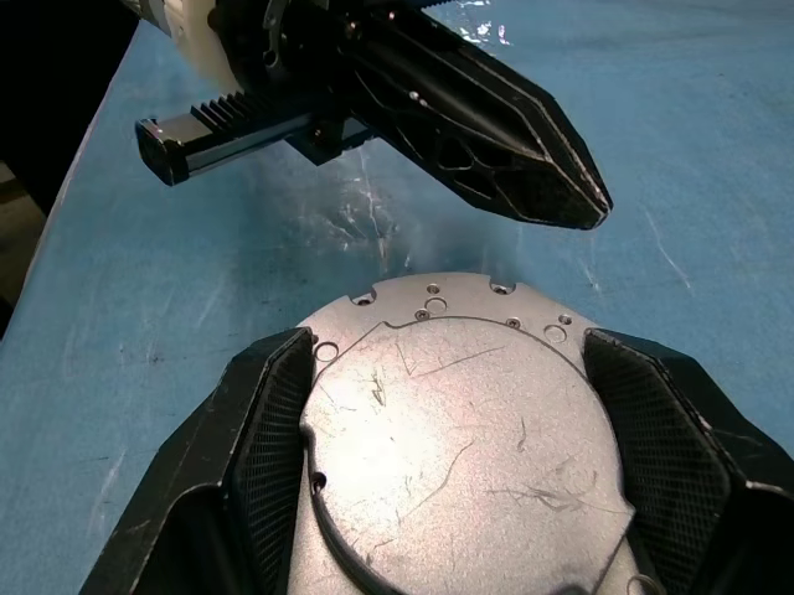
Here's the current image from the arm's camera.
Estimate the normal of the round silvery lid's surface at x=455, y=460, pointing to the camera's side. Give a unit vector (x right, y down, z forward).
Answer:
(0.00, -0.72, -0.70)
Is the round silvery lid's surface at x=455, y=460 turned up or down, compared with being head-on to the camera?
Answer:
up
